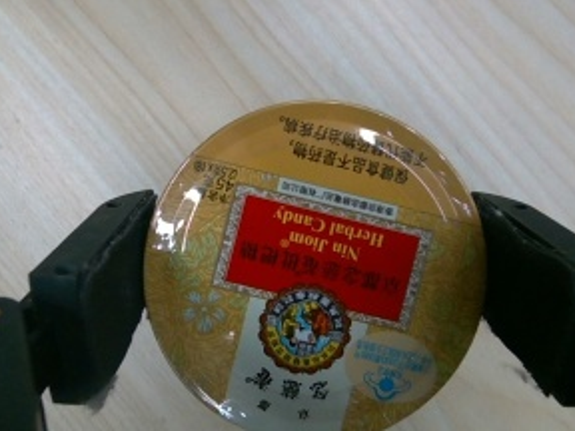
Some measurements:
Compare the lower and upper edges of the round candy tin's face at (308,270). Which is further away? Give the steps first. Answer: Normal (right, down, forward): (0.06, 0.09, -0.99)
Result: The lower edge.
